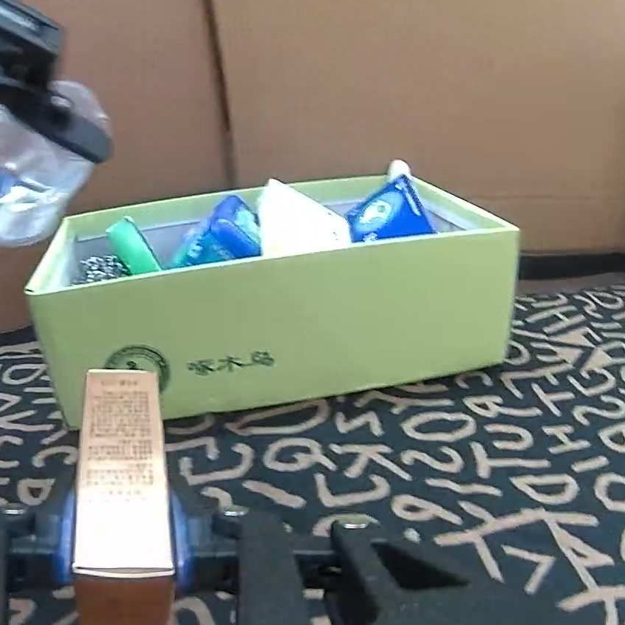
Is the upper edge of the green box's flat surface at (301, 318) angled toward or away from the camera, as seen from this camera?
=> toward the camera
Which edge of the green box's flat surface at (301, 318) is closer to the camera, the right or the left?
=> the left edge
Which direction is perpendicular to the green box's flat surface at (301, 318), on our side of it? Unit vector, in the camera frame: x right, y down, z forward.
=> (0.29, 0.40, -0.87)
